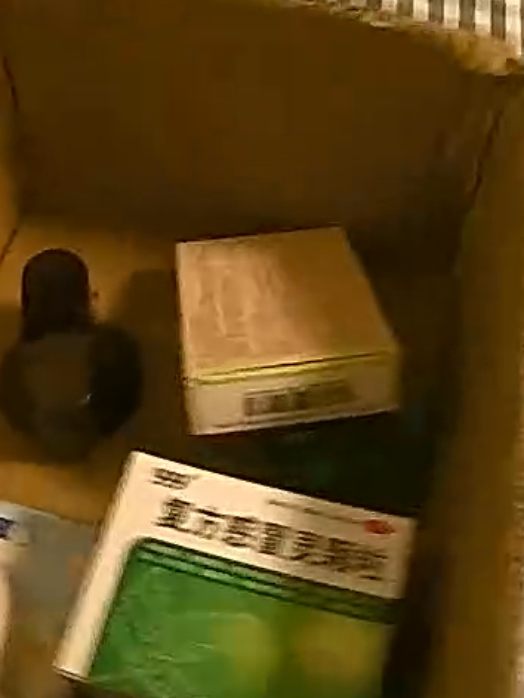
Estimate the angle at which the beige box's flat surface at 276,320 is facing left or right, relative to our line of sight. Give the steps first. Normal (right, down, forward): [-0.04, -0.80, -0.59]
Result: 4° left.
